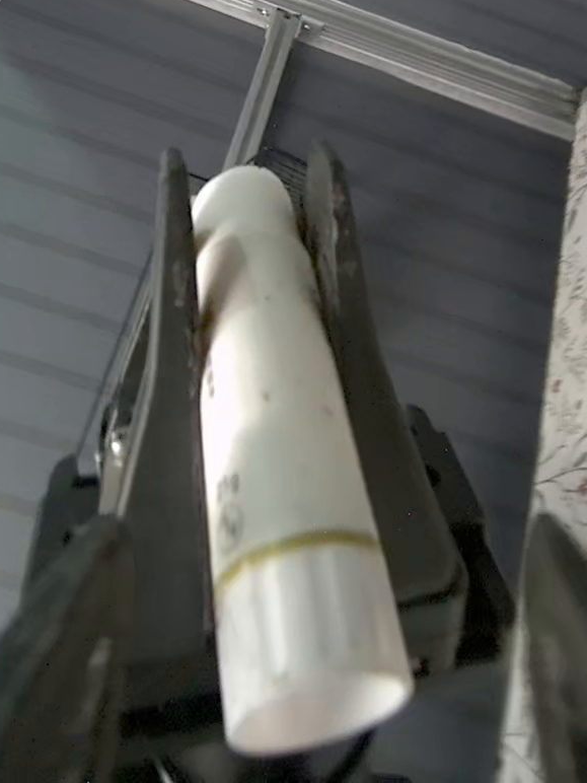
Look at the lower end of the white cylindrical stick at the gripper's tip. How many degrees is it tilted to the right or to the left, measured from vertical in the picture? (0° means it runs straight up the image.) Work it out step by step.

Ends: lower <322, 744>; upper <241, 167>
Result: to the right by 8°

